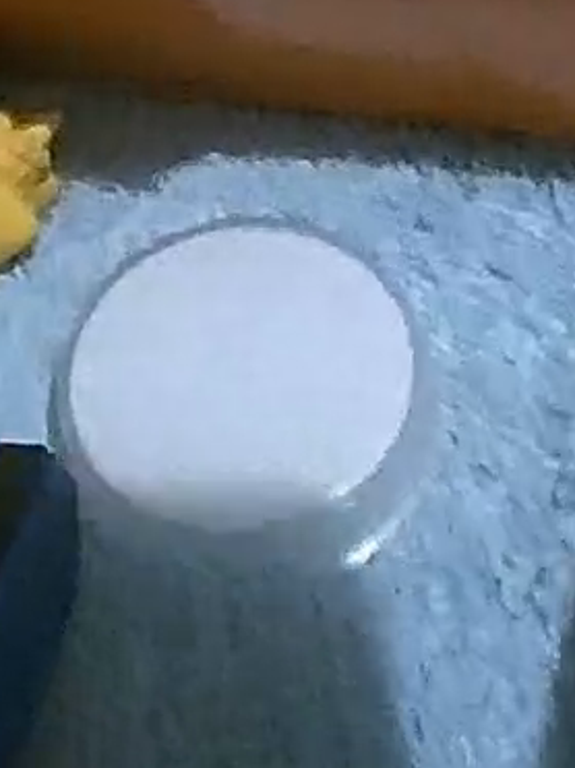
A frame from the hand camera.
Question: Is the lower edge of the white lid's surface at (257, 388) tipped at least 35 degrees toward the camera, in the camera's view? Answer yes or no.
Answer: no

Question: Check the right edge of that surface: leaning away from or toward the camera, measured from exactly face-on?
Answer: toward the camera

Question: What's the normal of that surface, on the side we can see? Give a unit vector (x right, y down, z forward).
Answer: x=-0.11, y=-0.45, z=-0.89

